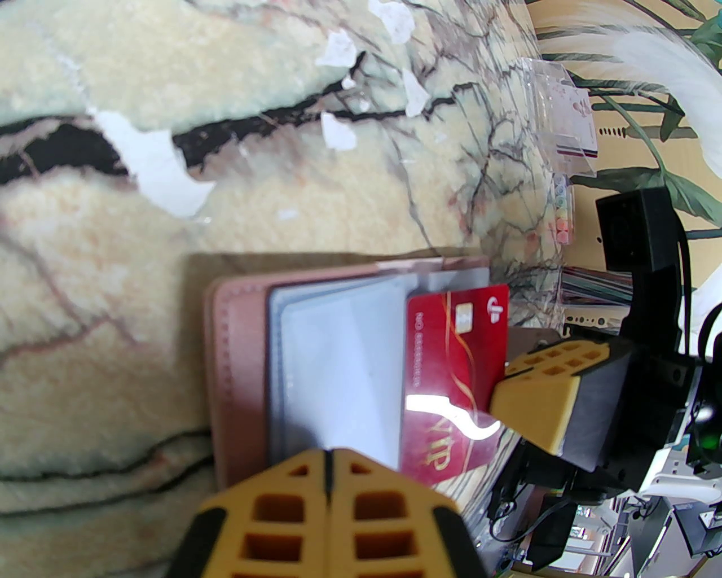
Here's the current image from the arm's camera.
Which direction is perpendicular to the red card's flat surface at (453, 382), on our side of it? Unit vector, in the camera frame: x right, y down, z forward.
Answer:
(0.53, 0.08, -0.84)
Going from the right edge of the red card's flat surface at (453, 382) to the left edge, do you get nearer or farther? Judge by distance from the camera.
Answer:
Nearer.
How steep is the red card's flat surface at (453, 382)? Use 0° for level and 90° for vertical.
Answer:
20 deg.
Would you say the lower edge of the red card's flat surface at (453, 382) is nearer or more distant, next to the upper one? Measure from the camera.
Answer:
More distant.
